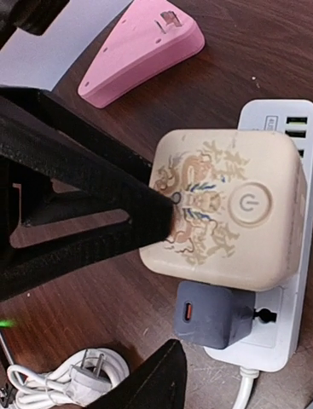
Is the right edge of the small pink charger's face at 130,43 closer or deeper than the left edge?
closer

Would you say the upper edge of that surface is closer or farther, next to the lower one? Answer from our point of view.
farther

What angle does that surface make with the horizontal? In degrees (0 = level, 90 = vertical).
1 degree

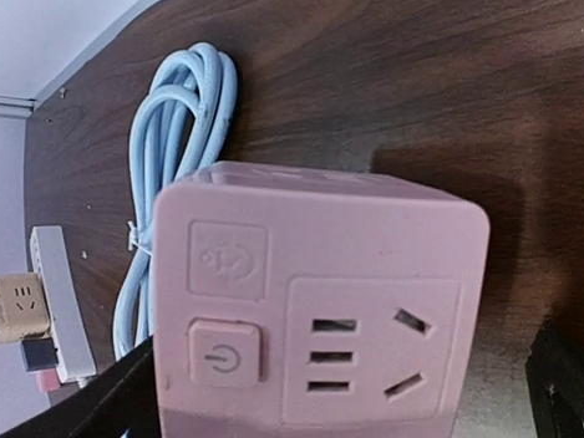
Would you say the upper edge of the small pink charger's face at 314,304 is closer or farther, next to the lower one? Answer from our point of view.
closer

